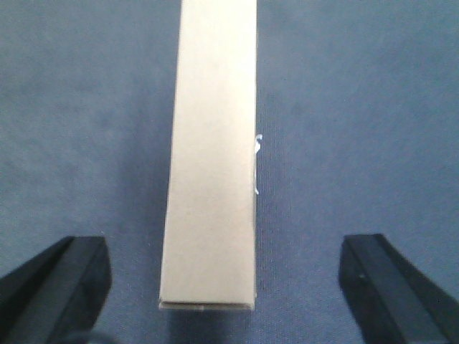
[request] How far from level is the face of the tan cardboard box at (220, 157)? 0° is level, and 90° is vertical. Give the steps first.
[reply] Normal (right, down, forward): x=-0.07, y=-0.27, z=-0.96
Up: x=0.00, y=-0.28, z=-0.96
Result: 4°
